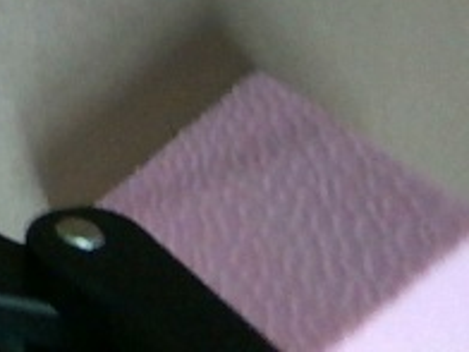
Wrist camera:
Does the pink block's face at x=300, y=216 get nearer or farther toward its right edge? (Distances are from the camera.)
Nearer
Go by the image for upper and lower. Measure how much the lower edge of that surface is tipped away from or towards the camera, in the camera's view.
Towards by 42°
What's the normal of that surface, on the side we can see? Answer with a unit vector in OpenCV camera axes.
x=-0.42, y=-0.63, z=-0.65
